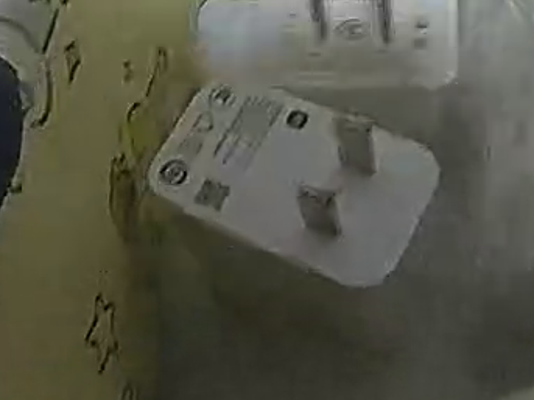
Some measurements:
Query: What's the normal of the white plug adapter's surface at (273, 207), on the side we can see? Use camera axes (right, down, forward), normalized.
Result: x=-0.16, y=-0.36, z=-0.92
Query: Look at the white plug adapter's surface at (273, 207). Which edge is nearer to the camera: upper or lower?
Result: The lower edge
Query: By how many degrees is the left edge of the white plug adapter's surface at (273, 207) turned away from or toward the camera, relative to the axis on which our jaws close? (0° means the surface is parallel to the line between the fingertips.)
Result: 9° away from the camera
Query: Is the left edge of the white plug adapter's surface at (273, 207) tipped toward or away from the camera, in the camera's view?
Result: Away from the camera
